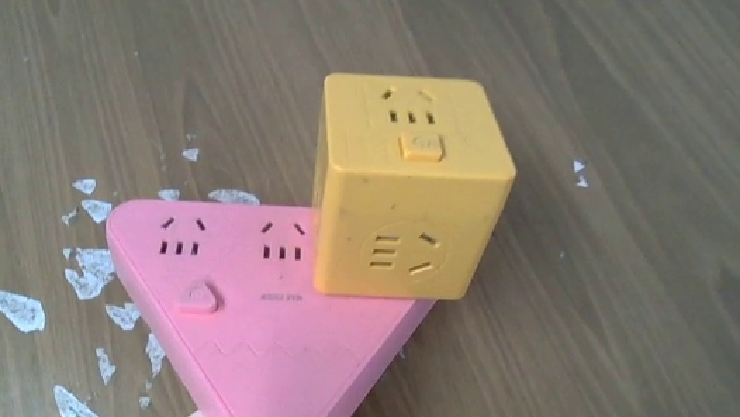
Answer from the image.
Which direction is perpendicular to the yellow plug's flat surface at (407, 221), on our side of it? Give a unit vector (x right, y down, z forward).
[0.08, 0.64, -0.77]

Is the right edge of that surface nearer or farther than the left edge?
Farther.

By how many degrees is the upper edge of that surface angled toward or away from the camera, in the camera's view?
Toward the camera by 41 degrees.

